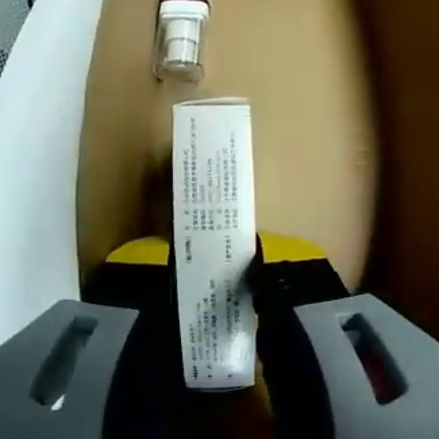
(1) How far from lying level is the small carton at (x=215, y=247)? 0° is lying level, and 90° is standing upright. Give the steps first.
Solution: Ends: upper (x=213, y=99); lower (x=218, y=391)
Axis, lower to upper (right, down, forward): x=-0.02, y=-1.00, z=-0.07
Up: x=0.02, y=0.14, z=-0.99
Result: 4°
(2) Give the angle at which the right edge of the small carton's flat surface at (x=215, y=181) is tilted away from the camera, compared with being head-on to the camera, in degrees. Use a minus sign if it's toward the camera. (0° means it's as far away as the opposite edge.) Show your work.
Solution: Normal (right, down, forward): x=0.06, y=0.10, z=-0.99
Result: 3
